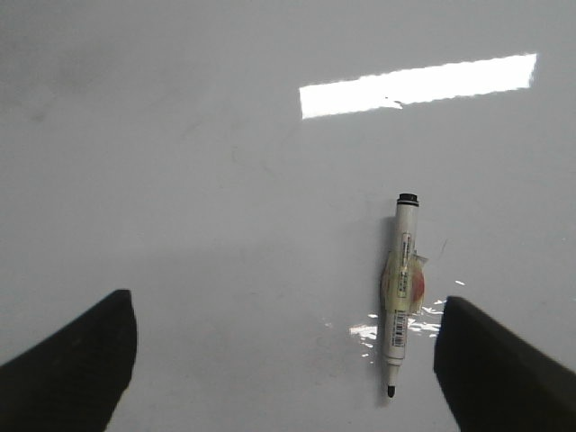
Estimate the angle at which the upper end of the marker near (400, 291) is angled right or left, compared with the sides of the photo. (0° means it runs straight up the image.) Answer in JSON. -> {"direction": "right", "degrees": 6}
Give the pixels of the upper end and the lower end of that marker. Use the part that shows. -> (410, 193) and (390, 397)
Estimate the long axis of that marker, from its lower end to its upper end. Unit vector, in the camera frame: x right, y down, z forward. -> [0.15, -0.98, 0.12]
